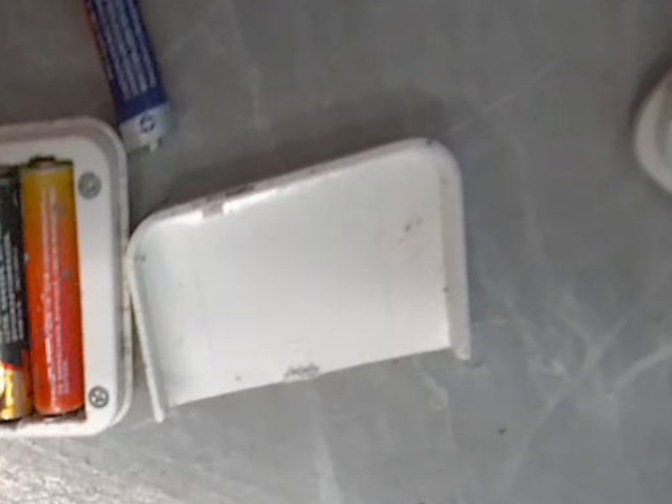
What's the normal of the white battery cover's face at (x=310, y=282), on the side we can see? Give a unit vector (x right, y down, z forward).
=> (0.11, 0.20, -0.97)
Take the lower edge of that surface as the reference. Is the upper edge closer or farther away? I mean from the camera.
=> closer
